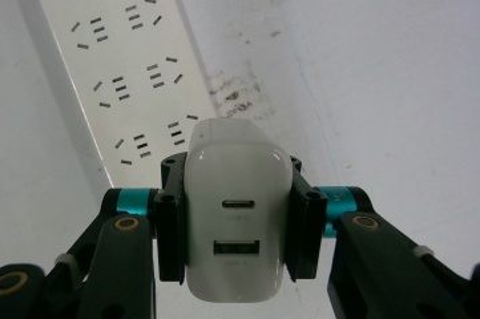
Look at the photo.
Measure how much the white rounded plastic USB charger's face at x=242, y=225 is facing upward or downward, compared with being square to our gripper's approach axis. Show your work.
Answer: Normal (right, down, forward): x=0.14, y=0.22, z=-0.97
Fingers: x=-0.14, y=-0.31, z=0.94
Result: upward by 5 degrees
